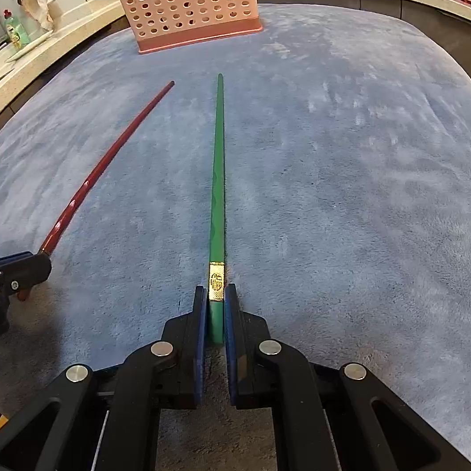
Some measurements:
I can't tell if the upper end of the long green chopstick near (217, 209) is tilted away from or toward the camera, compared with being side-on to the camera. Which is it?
away

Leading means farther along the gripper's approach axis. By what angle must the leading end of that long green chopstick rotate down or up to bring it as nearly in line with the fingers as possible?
turn it down by 42 degrees

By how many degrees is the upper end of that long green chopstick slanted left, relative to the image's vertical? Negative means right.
-1

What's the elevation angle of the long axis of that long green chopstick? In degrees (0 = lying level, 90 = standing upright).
1 degree

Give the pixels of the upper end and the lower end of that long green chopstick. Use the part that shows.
(220, 73) and (215, 345)

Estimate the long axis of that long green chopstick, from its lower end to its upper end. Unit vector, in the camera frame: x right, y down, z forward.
(-0.02, -0.85, 0.52)

